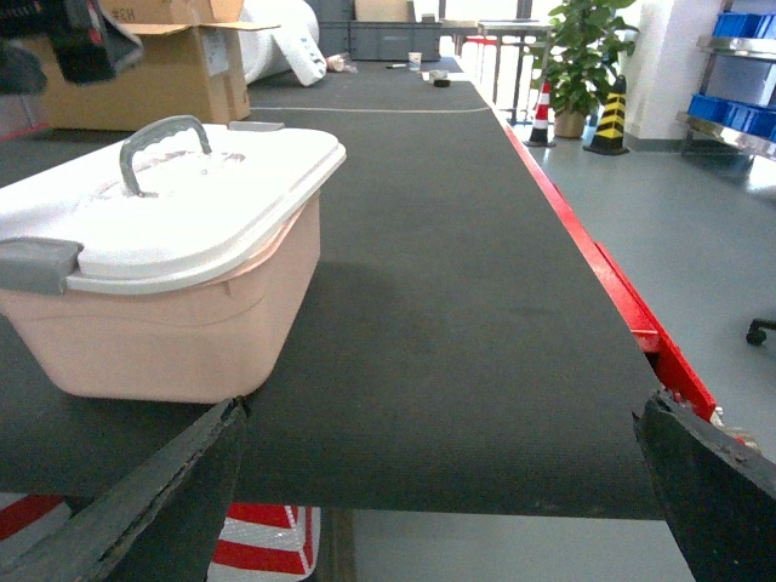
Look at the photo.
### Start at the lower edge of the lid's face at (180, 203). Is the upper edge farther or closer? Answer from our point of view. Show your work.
Normal (right, down, forward): [-0.01, -0.86, -0.52]
Result: farther

